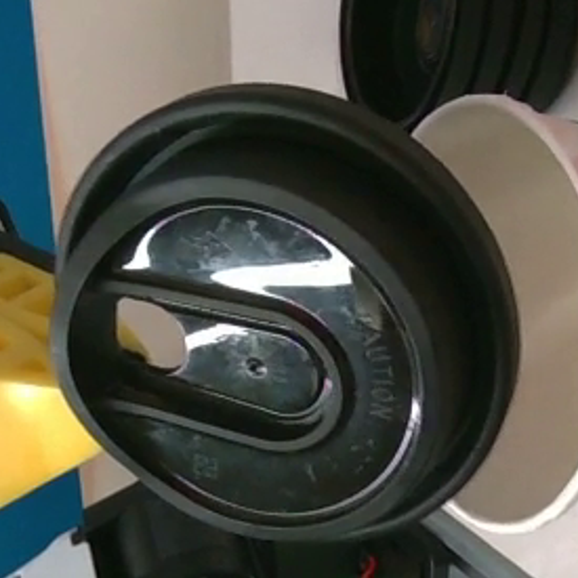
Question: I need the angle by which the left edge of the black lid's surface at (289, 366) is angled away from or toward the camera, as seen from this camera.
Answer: 34° away

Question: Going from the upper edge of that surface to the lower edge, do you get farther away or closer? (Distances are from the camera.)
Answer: Farther away

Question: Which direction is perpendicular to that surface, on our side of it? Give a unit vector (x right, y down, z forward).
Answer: [-0.52, 0.31, -0.80]

